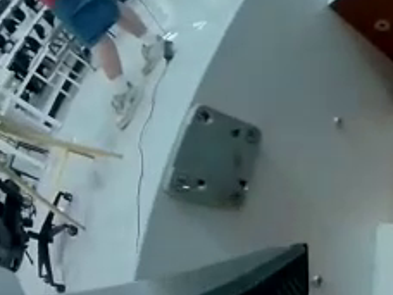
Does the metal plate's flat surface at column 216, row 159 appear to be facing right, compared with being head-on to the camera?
Yes

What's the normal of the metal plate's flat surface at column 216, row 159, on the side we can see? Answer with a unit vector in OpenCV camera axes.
x=0.27, y=-0.12, z=-0.95

